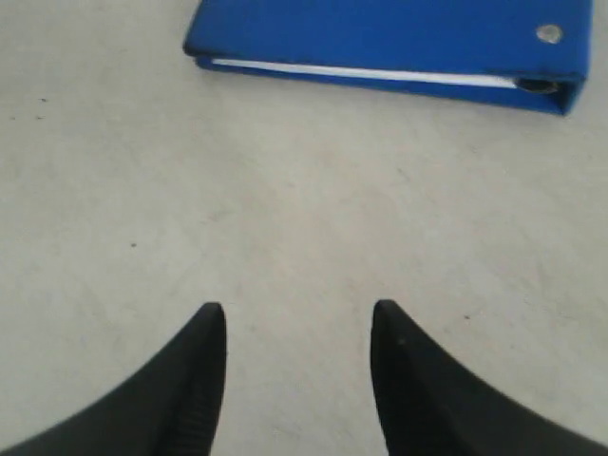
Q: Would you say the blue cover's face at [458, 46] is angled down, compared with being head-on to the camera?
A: No
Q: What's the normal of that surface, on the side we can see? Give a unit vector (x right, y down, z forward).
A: x=-0.24, y=-0.36, z=-0.90
